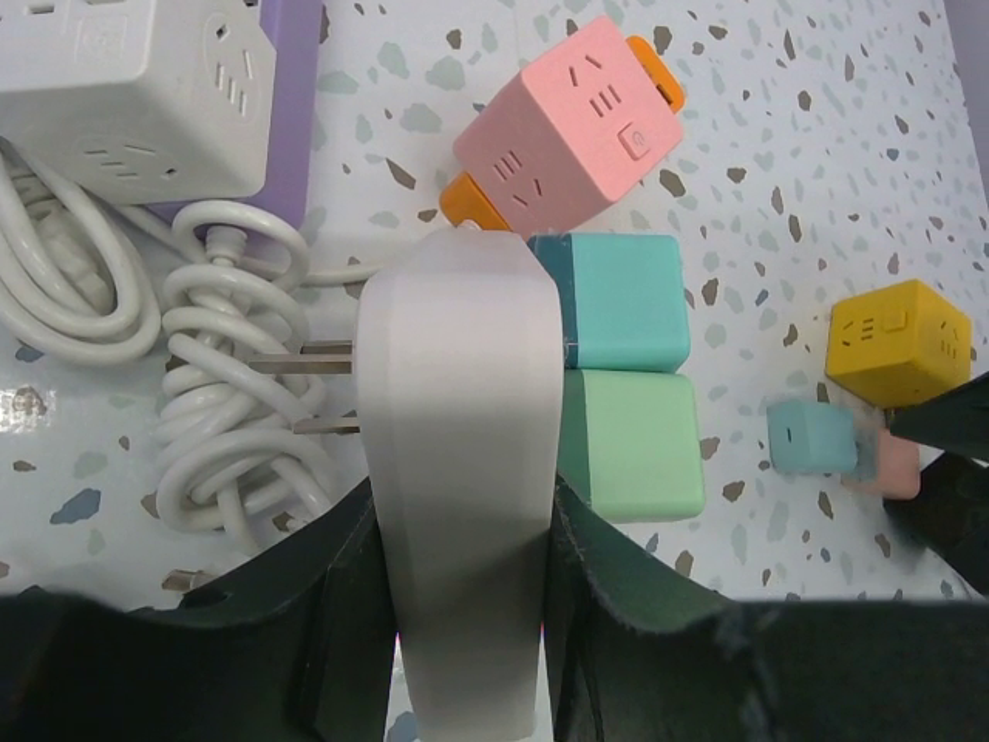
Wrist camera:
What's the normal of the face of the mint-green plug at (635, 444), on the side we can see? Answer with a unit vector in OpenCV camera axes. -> (0.12, -0.29, -0.95)
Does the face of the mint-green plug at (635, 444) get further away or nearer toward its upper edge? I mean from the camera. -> further away
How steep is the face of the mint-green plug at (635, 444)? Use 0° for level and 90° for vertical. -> 20 degrees
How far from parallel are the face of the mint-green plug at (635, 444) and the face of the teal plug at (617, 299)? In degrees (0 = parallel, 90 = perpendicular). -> 4 degrees
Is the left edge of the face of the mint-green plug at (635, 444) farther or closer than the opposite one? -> closer
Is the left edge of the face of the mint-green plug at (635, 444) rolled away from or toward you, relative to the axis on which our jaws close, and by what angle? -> toward me by 7 degrees
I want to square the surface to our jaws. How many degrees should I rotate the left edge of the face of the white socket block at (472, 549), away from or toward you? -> turn it away from me by 3 degrees
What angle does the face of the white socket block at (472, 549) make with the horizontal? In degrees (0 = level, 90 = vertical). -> 50 degrees
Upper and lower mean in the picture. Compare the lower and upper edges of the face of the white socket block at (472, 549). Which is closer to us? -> the upper edge
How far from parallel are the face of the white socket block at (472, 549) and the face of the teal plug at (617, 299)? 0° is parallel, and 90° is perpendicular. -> 50 degrees
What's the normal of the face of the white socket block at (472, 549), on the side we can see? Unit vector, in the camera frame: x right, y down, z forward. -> (0.04, 0.55, -0.83)
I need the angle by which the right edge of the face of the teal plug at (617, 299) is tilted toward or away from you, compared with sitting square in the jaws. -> away from me by 3 degrees
